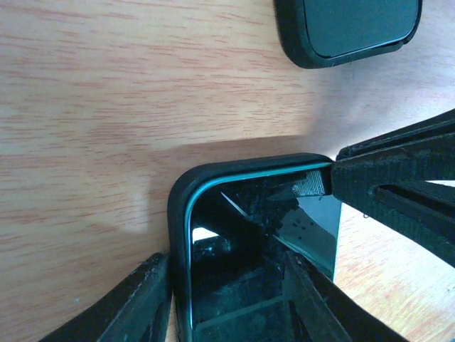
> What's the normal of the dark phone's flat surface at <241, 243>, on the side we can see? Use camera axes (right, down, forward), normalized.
(0.49, 0.19, -0.85)
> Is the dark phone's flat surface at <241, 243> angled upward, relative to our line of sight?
nope
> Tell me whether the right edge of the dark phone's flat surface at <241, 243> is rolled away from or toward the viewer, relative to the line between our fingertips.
away from the viewer
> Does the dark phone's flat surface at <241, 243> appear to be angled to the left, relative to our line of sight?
nope
